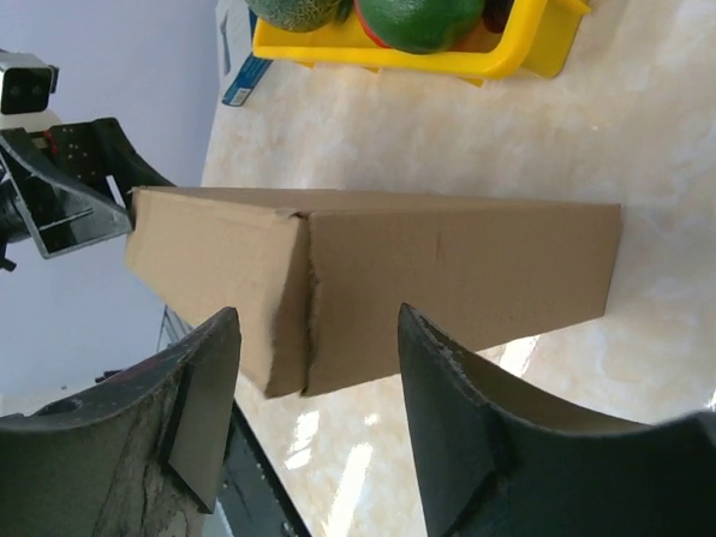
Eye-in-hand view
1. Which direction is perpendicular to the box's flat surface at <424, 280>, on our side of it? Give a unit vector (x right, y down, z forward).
(0.59, 0.16, -0.79)
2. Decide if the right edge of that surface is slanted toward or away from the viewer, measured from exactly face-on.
away
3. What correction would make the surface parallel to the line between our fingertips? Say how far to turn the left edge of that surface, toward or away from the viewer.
turn it away from the viewer by 32 degrees
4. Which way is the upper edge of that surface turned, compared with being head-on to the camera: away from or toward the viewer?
toward
